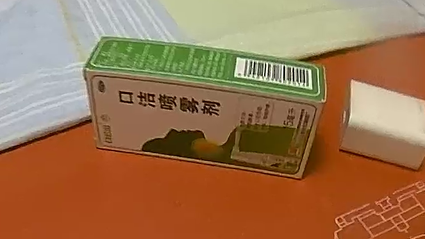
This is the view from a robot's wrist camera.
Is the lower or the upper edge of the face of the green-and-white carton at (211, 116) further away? Lower.
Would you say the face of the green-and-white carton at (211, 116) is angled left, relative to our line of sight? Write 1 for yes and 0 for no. 1
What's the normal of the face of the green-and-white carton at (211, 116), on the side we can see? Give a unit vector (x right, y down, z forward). [-0.13, 0.65, -0.75]
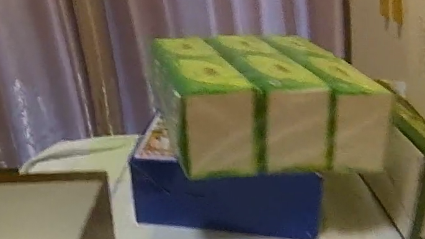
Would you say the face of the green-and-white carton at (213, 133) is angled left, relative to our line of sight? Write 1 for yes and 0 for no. 0
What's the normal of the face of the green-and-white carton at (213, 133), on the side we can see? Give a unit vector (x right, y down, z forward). [0.22, 0.35, -0.91]
